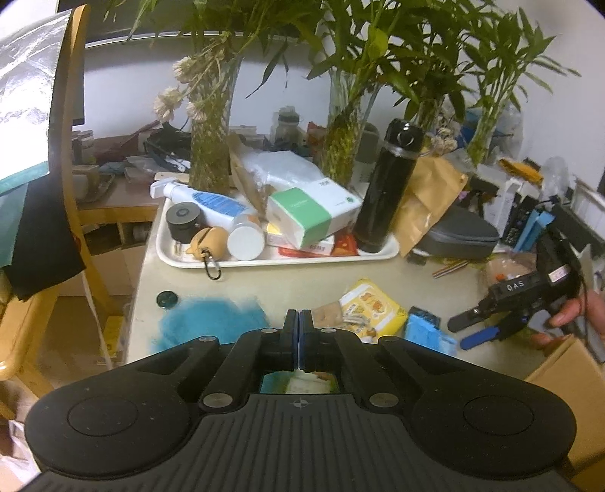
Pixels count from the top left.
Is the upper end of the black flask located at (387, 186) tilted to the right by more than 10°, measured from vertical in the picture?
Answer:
Yes
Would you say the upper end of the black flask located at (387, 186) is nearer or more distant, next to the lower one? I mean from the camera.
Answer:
Nearer
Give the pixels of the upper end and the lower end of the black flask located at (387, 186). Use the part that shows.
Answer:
(411, 123) and (361, 250)
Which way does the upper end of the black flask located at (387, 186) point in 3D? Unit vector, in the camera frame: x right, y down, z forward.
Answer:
(0.22, -0.78, -0.59)
